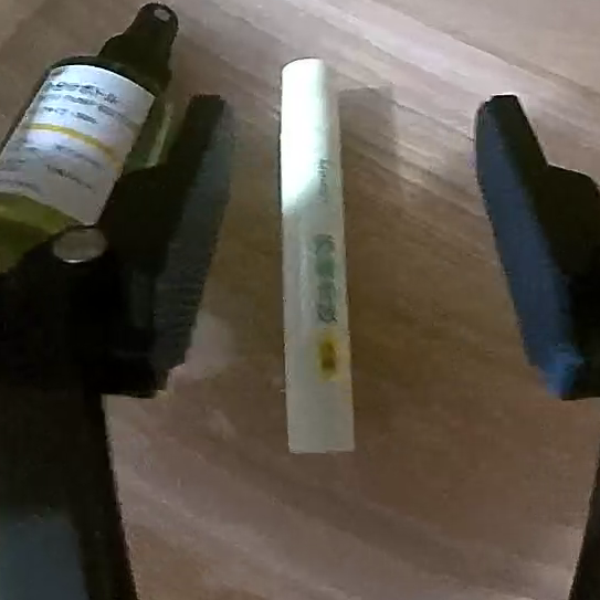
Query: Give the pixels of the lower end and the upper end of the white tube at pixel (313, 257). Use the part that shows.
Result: (321, 452) and (308, 60)
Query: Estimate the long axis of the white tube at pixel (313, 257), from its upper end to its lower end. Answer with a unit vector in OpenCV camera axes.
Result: x=0.02, y=0.99, z=-0.13
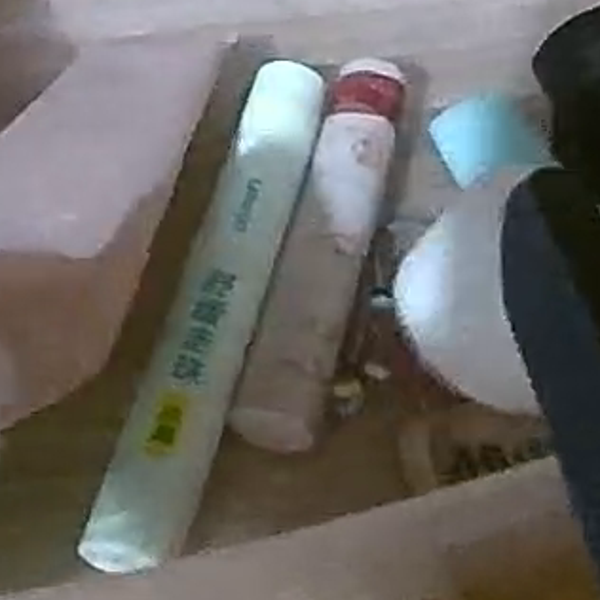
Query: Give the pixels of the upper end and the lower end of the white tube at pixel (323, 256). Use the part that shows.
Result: (379, 60) and (263, 449)
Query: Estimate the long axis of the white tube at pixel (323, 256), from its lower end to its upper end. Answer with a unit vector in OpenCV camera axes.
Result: x=0.26, y=-0.86, z=0.45
